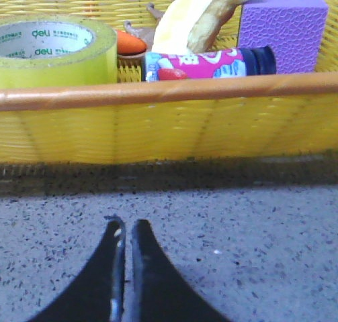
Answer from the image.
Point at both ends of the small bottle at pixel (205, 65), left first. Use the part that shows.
(141, 69) and (276, 60)
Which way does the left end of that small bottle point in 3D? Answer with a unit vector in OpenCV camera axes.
x=-1.00, y=0.05, z=-0.08
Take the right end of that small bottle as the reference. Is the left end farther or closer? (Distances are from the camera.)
closer
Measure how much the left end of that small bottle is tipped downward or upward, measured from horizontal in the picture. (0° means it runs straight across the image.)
downward by 4°
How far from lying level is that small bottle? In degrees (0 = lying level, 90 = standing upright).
4°
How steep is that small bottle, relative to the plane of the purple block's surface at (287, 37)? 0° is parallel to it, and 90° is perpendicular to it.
15°
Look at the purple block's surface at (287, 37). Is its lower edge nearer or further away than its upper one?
further away
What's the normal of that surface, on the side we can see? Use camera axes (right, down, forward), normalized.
x=-0.16, y=0.59, z=-0.79
